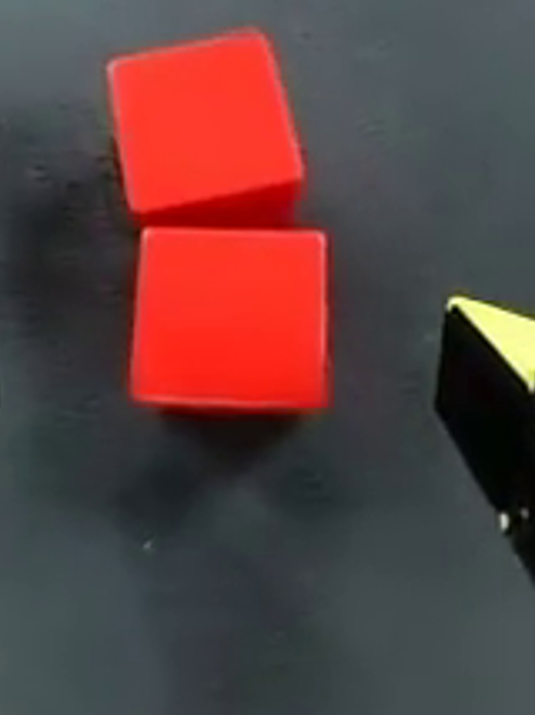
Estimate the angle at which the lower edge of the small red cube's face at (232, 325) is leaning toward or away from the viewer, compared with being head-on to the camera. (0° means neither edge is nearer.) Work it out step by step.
Normal (right, down, forward): (0.05, -0.08, -1.00)
Result: 7° toward

